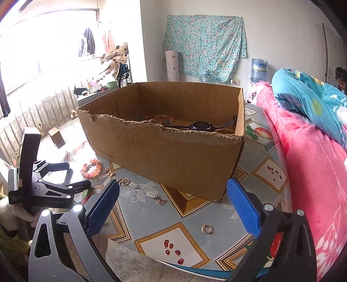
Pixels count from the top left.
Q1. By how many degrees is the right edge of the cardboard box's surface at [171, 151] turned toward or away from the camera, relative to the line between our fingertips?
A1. 27 deg toward

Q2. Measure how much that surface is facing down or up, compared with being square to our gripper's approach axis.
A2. 25 deg down

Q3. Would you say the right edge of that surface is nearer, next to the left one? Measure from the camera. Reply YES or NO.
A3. YES

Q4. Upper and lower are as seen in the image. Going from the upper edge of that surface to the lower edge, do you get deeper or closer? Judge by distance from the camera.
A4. deeper

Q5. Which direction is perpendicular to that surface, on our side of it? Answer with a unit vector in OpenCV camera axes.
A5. x=-0.44, y=0.56, z=-0.70

